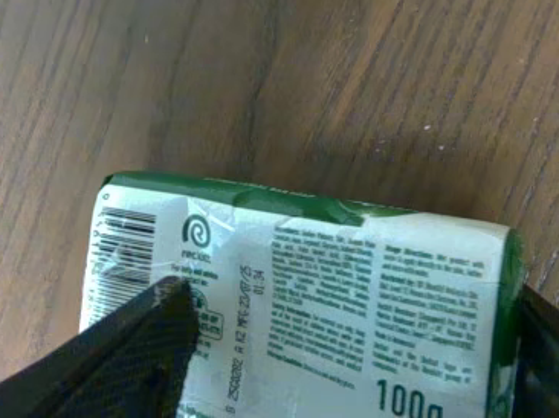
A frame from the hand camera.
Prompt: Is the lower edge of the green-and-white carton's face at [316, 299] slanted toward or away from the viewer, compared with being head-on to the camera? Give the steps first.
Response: Normal (right, down, forward): (-0.45, 0.07, -0.89)
Result: away from the viewer

